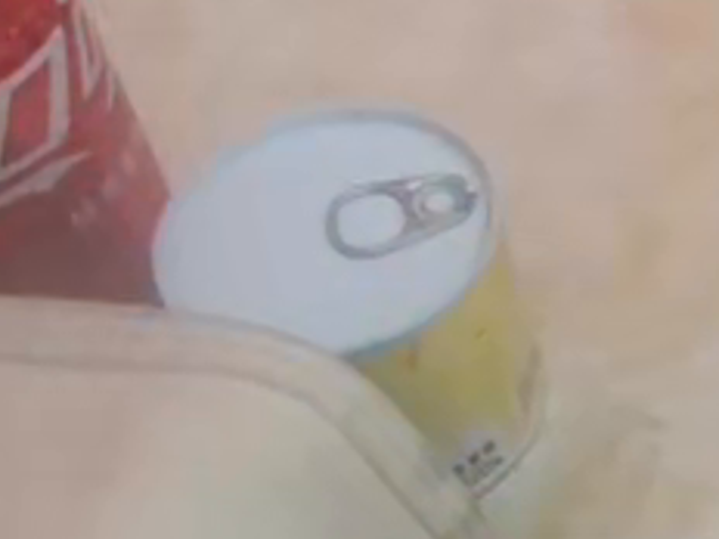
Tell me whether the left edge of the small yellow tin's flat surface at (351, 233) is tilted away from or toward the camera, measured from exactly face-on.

away

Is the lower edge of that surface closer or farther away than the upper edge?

closer

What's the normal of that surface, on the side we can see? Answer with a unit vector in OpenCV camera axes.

x=-0.19, y=-0.69, z=-0.69

